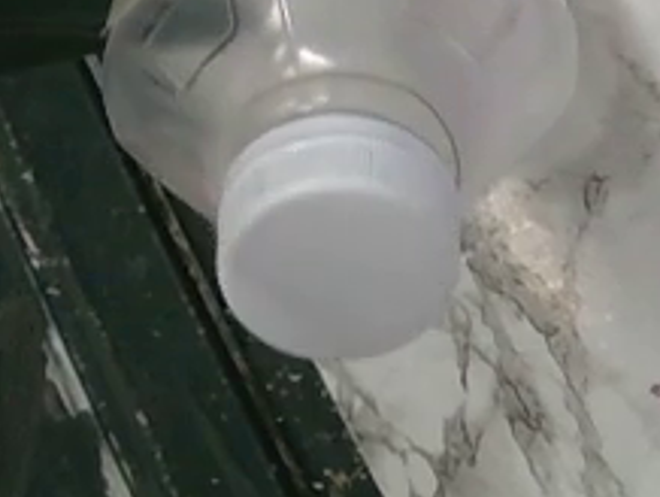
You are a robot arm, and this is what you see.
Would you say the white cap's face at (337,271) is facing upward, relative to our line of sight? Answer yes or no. no
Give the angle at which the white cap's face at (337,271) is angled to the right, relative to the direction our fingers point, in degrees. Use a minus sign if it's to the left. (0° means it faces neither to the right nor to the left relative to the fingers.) 6
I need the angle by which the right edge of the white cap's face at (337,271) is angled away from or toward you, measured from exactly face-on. away from me by 3°
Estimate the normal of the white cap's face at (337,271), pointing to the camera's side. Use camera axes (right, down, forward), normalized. [0.03, 0.58, -0.81]
